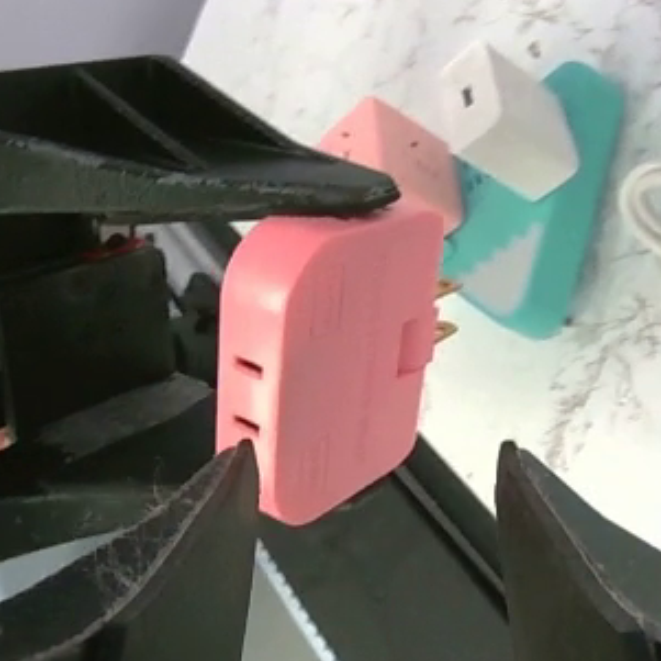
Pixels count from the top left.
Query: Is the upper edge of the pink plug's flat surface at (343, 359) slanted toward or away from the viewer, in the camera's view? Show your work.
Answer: Normal (right, down, forward): [0.75, 0.28, -0.60]
Result: Toward the viewer
